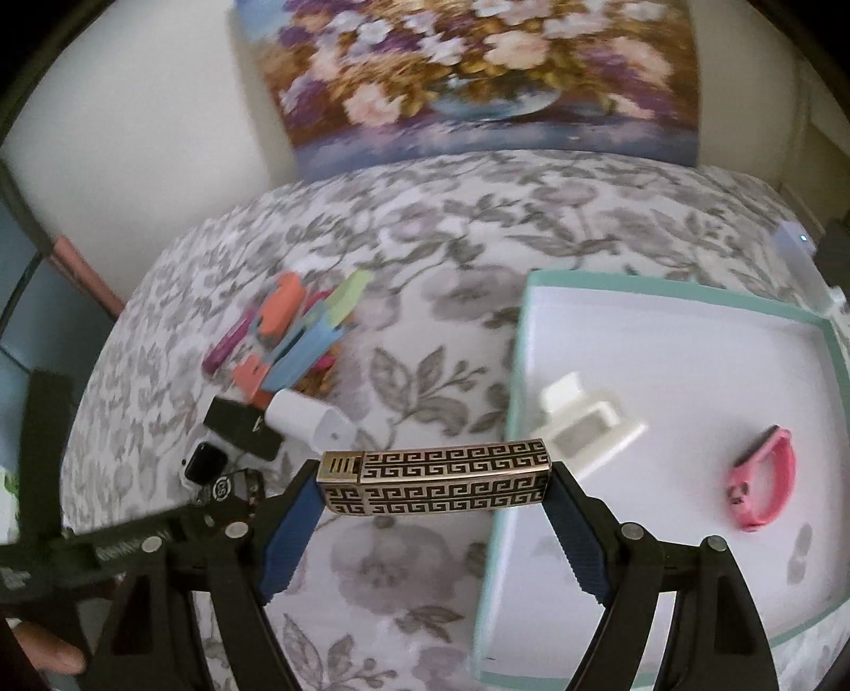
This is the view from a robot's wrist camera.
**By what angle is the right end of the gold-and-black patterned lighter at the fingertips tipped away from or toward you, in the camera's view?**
1 degree away from me

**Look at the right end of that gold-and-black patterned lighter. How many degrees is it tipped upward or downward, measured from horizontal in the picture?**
5 degrees upward

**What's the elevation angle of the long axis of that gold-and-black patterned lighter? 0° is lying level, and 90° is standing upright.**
13 degrees

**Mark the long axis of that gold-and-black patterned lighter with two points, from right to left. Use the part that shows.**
(551, 466) and (317, 488)

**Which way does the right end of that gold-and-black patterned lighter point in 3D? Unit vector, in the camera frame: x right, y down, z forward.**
[1.00, -0.09, 0.02]

